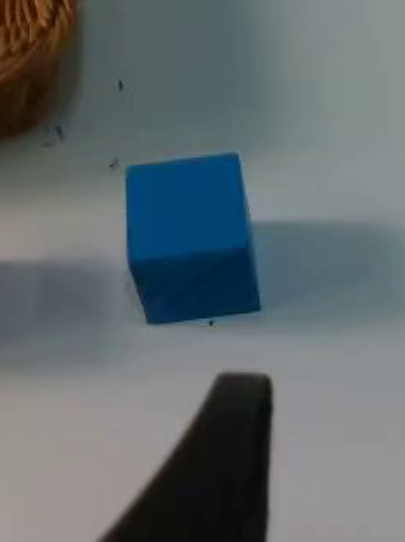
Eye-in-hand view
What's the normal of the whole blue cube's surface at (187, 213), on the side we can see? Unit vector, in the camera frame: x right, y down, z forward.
x=-0.13, y=-0.57, z=-0.81
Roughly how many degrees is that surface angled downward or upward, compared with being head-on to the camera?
up by 38°
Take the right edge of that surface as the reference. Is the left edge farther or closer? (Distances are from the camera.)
farther
